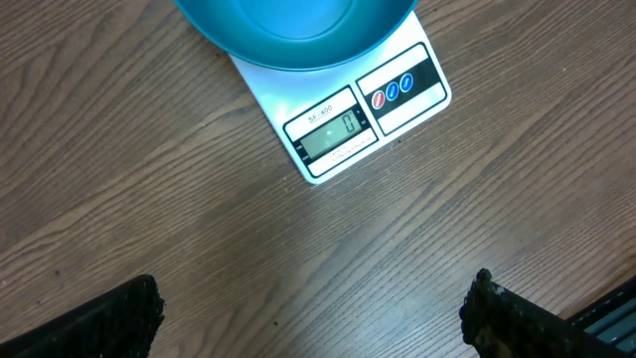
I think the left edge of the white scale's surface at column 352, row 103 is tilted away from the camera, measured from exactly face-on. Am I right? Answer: No
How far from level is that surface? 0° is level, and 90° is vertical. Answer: 6 deg
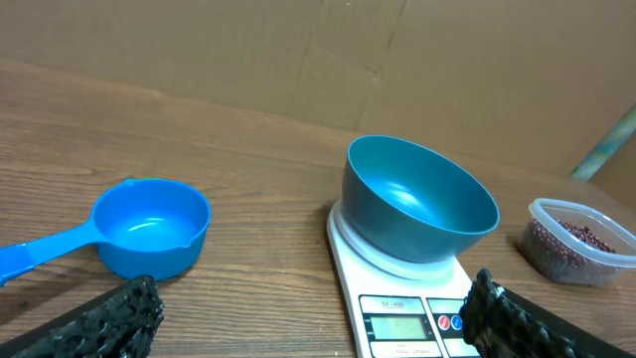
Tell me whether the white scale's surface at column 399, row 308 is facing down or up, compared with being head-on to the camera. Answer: Up
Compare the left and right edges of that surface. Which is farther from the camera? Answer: Right
